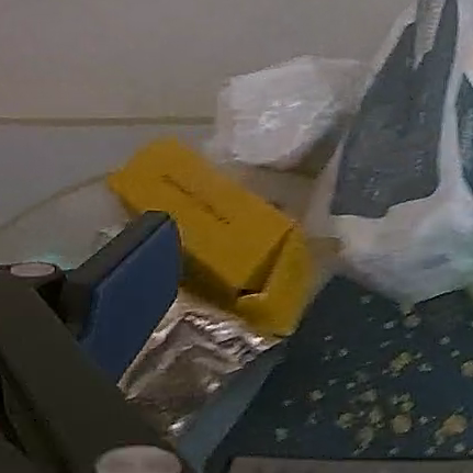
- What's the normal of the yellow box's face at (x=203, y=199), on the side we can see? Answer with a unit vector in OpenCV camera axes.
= x=-0.30, y=-0.48, z=-0.82
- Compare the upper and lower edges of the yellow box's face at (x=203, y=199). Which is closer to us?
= The lower edge.
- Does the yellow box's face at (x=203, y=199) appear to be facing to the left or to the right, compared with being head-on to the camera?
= To the left.
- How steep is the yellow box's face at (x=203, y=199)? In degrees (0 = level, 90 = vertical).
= 1 degree.
